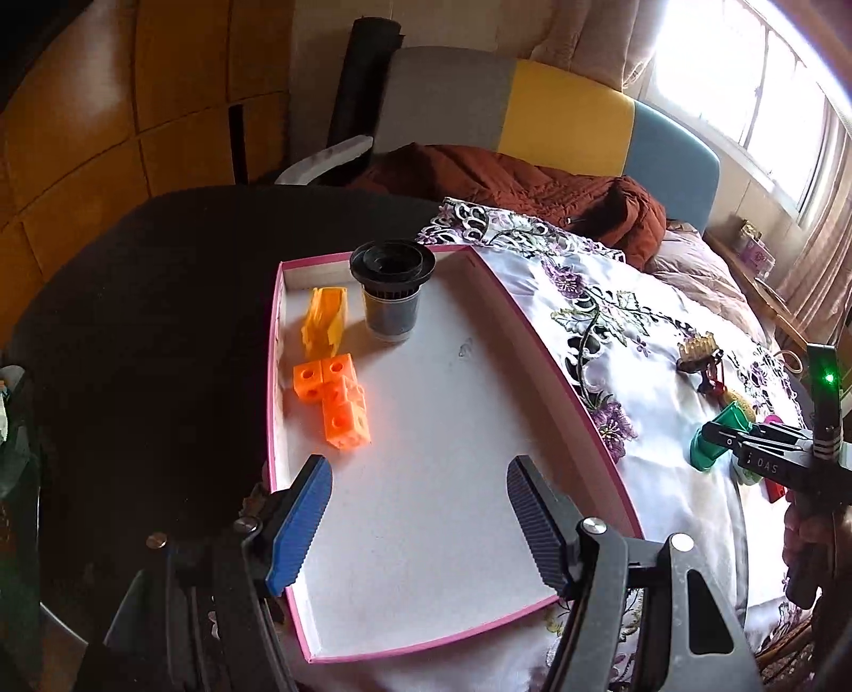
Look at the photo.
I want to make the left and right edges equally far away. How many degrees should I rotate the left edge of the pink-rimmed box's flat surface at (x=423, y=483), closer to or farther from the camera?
Turn it farther from the camera by 7 degrees
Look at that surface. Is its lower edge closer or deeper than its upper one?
Closer
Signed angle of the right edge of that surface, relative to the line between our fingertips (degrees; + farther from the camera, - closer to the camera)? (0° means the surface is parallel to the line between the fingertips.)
5
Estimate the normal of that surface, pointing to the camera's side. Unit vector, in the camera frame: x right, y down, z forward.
[0.11, -0.69, -0.72]
